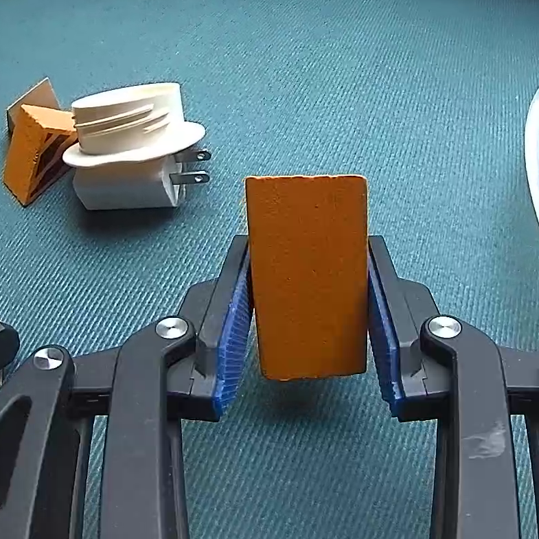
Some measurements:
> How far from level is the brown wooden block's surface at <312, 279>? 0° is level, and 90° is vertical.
44 deg
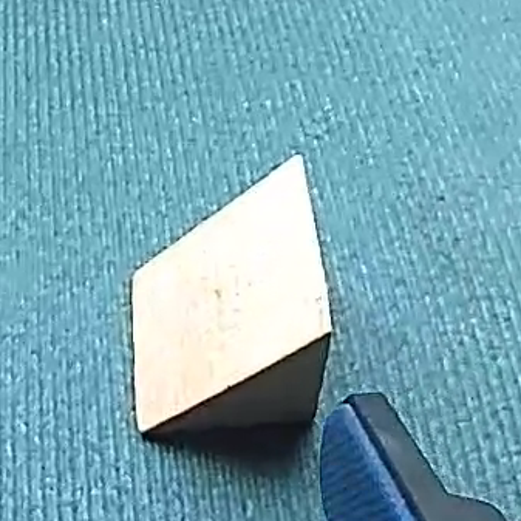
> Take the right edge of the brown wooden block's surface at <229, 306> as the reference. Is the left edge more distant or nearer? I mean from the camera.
More distant
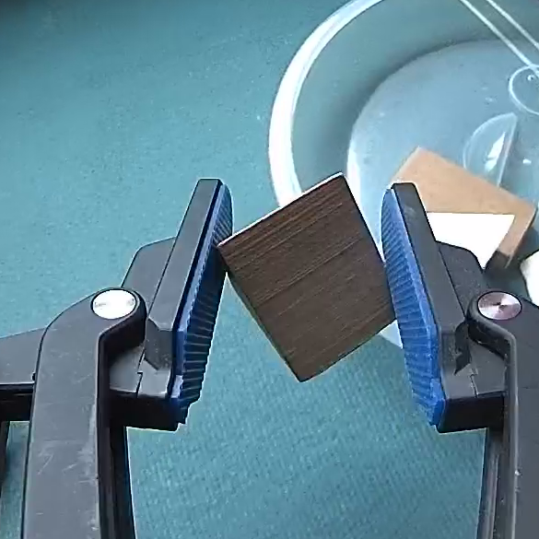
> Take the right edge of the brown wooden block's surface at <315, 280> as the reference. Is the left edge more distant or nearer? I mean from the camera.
Nearer
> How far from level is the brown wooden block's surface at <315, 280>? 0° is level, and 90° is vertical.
48 deg
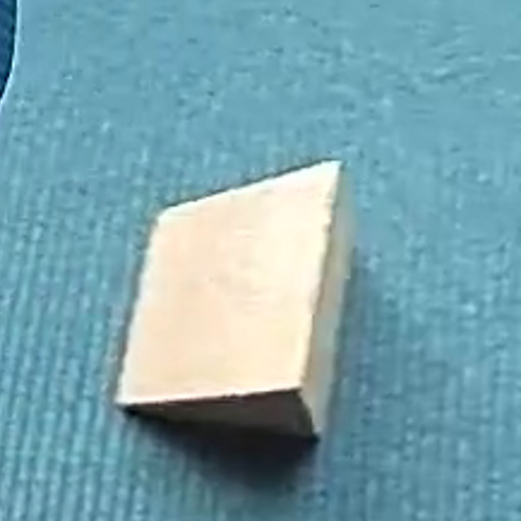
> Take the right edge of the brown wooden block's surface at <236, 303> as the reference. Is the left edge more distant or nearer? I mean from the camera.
More distant
